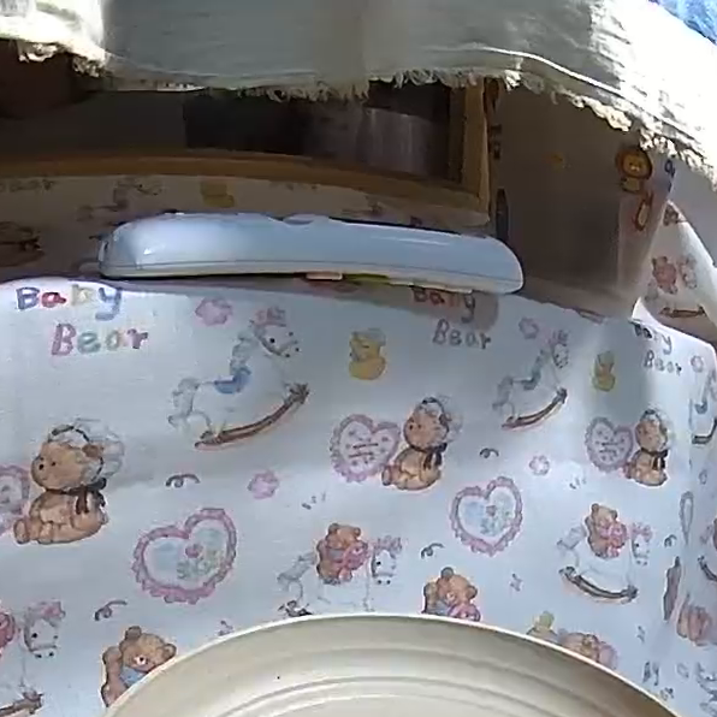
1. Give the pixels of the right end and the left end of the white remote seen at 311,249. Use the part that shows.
524,273 and 97,253
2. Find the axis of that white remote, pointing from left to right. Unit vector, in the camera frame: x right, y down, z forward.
[0.90, 0.00, 0.44]
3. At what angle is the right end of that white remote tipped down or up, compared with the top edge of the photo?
3 degrees down
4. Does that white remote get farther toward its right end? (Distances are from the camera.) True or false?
true
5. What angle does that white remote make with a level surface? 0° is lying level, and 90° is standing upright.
1 degree
